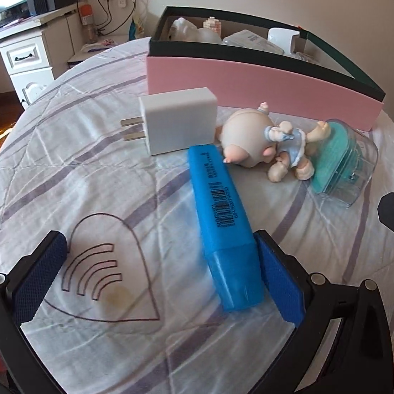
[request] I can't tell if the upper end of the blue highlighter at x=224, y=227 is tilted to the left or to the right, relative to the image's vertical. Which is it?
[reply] to the left
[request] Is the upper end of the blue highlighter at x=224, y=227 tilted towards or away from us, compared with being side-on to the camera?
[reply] away from us
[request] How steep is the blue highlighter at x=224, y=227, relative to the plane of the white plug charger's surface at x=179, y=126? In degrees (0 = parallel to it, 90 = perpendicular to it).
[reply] 78 degrees
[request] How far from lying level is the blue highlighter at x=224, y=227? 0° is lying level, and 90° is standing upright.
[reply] 1 degree
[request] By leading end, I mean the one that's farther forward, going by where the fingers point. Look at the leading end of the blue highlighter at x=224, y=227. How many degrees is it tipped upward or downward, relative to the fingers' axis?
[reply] 34 degrees upward
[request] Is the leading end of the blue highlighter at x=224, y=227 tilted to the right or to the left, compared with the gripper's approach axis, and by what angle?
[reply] 5 degrees to the left
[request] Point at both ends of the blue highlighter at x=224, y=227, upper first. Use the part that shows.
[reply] x=200, y=143 and x=242, y=311
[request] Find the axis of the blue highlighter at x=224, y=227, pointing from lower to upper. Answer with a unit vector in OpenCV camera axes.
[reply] (-0.19, -0.83, 0.53)
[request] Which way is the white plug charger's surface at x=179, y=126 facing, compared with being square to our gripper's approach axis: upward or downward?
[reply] downward
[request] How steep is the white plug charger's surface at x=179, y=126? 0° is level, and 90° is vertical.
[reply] 81 degrees
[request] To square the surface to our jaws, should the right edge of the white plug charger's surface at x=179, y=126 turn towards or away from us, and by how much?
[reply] turn it 12 degrees towards us
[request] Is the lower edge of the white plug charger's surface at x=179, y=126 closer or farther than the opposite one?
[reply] farther
